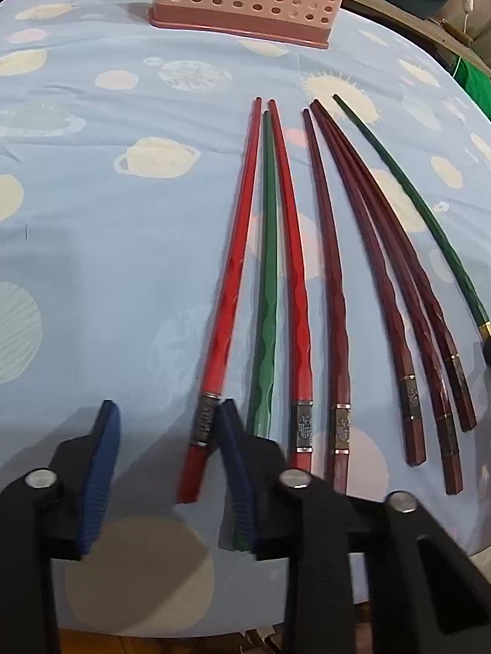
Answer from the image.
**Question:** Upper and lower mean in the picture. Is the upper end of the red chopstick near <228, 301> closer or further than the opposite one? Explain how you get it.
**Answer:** Ends: upper <258, 97>; lower <184, 503>
Axis, lower to upper (right, down, forward): (0.14, -0.90, 0.42)
Result: further

